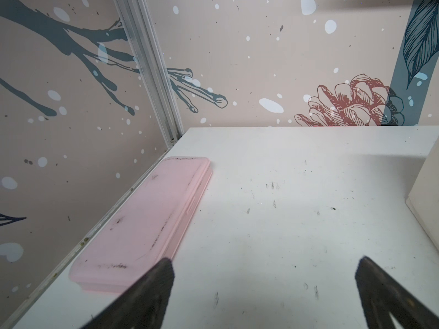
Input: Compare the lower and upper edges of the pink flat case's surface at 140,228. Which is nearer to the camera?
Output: the lower edge
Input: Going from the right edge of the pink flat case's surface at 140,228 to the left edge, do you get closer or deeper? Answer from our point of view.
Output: deeper
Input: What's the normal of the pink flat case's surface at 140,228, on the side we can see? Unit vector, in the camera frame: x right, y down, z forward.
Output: x=-0.13, y=-0.80, z=-0.58
